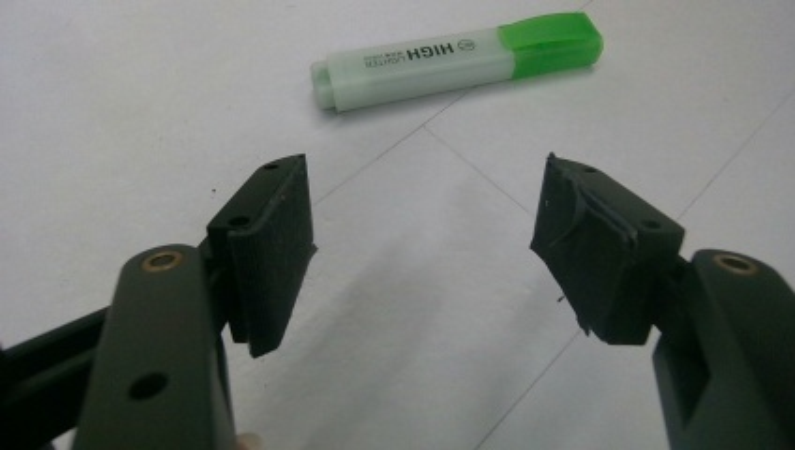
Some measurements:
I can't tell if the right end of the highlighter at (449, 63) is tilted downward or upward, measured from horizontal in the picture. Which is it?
upward
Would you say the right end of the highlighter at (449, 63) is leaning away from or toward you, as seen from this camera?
away from me
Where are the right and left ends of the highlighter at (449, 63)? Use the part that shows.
(602, 33) and (313, 90)
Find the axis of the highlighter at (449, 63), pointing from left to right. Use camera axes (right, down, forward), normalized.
x=0.97, y=-0.22, z=0.07
